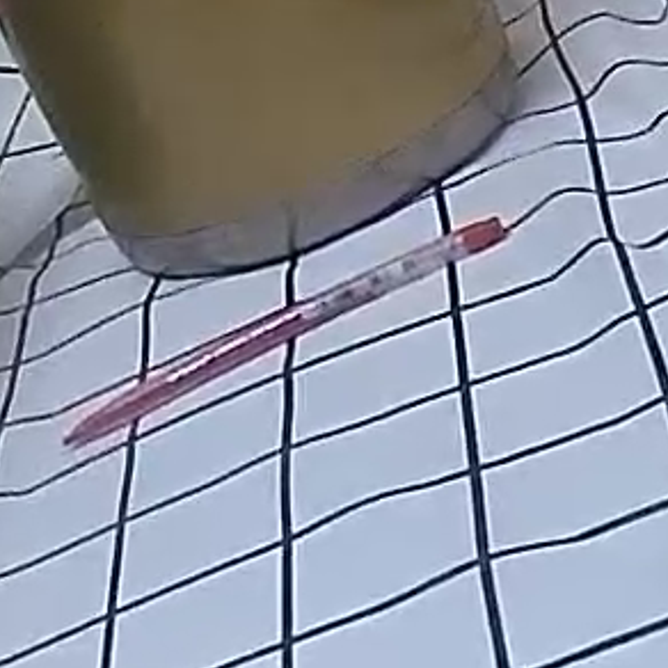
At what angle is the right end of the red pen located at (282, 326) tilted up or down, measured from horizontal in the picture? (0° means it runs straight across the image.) Up by 26 degrees
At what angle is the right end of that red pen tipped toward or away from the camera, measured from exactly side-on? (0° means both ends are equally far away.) Toward by 5 degrees
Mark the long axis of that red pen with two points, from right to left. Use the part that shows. (508, 225) and (63, 442)
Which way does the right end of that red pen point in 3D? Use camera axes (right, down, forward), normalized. [0.90, -0.42, -0.07]
